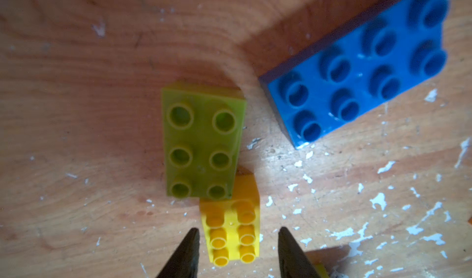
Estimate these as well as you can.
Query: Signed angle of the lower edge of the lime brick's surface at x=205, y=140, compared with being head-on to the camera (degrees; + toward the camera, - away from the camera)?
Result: -23
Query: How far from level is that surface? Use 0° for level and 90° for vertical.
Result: 3°
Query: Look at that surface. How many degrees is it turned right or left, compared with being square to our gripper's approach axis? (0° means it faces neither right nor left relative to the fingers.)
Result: right by 6°
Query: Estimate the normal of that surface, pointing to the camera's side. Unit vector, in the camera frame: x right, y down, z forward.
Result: (0.09, 0.38, -0.92)
